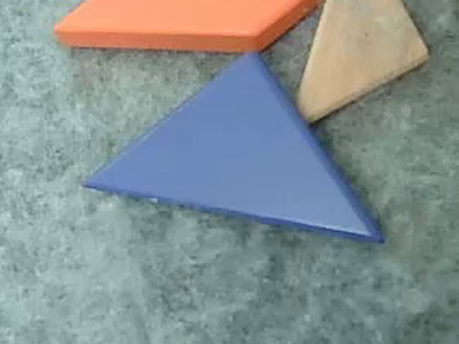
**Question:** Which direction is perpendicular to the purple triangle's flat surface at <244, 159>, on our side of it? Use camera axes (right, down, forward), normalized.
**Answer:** [-0.28, -0.14, -0.95]

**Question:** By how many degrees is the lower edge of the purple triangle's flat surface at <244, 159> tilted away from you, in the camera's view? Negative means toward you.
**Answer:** -9

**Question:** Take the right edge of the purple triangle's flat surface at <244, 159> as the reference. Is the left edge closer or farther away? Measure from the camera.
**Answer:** Farther away.

